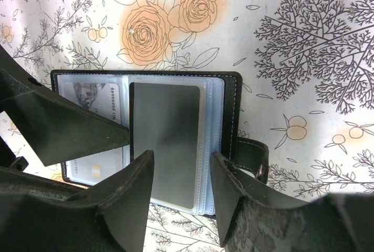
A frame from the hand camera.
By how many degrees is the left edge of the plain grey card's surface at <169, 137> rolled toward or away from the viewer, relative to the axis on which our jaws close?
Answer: away by 21°
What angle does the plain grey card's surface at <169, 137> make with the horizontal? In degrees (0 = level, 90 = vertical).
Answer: 1°
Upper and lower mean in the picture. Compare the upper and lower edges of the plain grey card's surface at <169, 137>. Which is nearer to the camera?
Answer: upper
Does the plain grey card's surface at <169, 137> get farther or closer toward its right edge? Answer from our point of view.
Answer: closer
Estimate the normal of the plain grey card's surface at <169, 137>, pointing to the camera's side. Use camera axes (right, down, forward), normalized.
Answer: [-0.35, 0.19, -0.92]
